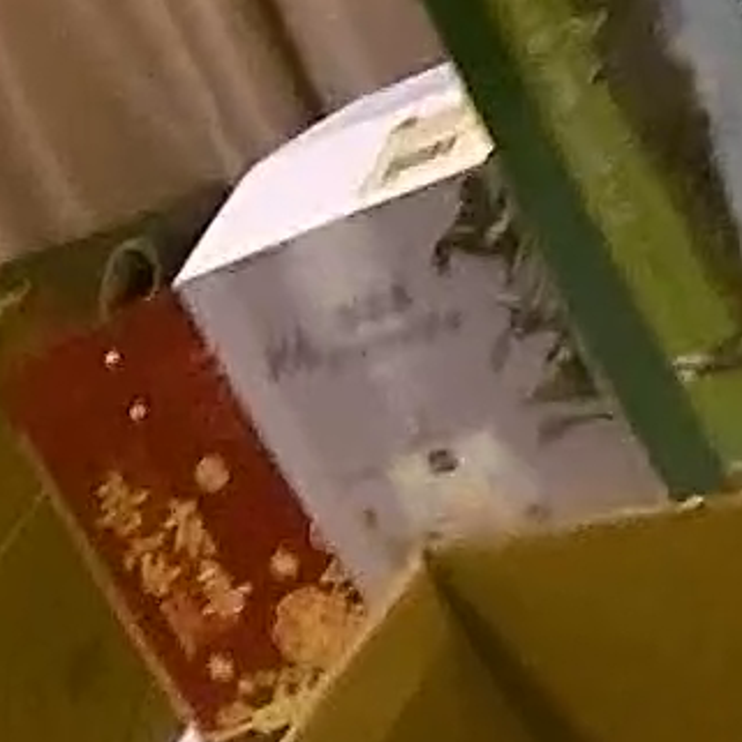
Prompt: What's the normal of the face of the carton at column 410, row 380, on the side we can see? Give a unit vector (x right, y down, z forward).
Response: [-0.44, 0.53, -0.72]

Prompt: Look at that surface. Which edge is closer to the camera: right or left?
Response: Right

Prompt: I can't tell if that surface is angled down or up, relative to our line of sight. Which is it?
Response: Down

